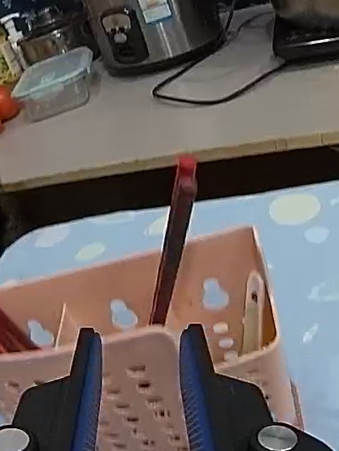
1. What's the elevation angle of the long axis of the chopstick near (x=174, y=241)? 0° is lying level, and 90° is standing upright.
63°
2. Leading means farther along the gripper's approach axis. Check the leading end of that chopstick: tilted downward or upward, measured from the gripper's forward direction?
down
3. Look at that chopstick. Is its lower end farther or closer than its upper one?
farther
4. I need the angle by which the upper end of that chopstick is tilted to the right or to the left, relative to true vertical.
right by 26°
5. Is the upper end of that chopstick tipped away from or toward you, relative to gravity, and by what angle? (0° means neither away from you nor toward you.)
toward by 7°
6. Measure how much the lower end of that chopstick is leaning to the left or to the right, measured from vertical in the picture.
left by 12°
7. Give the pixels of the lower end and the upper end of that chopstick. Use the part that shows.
(x=156, y=326) and (x=191, y=156)
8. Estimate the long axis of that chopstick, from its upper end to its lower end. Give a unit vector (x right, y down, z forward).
x=-0.16, y=0.81, z=0.57
